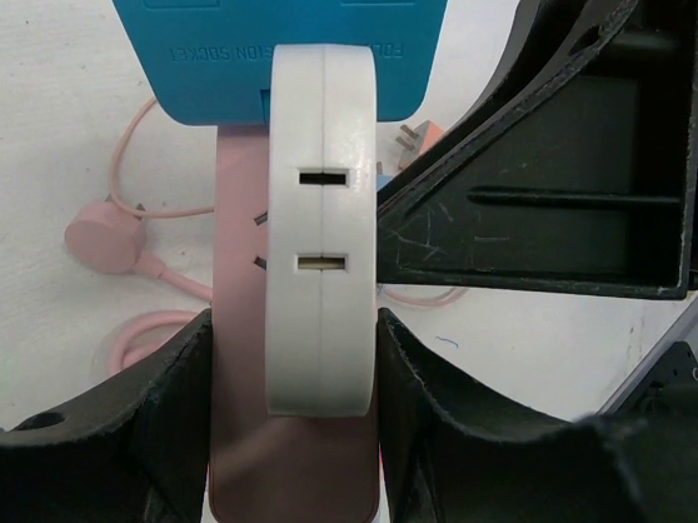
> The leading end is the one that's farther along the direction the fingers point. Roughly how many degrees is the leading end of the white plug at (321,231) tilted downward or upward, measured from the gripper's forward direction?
40 degrees up
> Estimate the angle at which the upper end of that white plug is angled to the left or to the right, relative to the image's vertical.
0 degrees
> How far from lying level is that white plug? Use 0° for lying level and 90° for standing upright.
12 degrees
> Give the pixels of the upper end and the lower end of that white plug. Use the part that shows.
(321,44) and (321,417)
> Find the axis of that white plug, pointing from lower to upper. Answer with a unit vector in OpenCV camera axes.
(0.00, -1.00, -0.01)
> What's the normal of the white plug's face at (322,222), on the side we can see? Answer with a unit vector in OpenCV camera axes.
(0.07, 0.01, -1.00)
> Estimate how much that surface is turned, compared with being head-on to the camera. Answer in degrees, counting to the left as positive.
-1
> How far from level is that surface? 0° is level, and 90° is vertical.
31 degrees
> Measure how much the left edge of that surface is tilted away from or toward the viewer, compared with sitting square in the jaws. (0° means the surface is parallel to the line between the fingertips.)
1 degree toward
